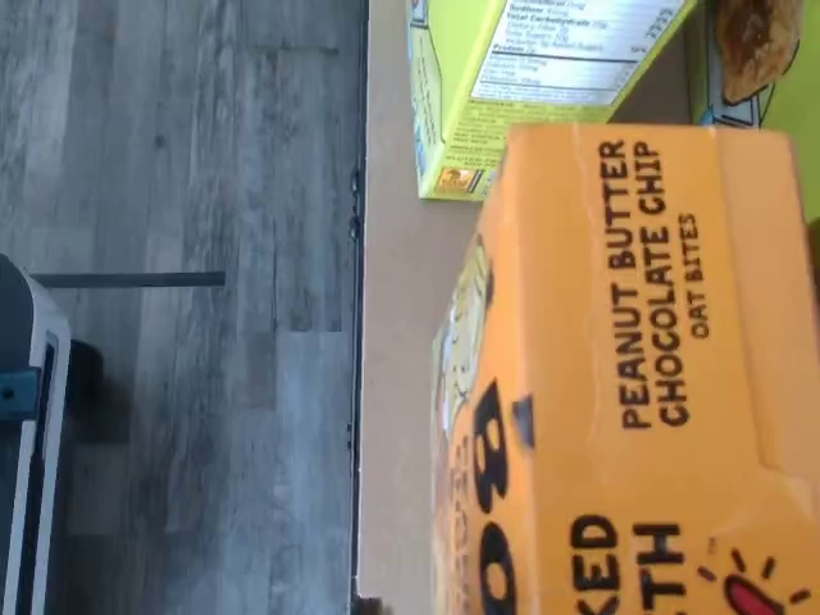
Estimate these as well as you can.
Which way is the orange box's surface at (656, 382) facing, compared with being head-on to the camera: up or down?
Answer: Up
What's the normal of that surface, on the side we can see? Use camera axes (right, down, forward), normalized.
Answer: [0.01, -0.29, -0.96]
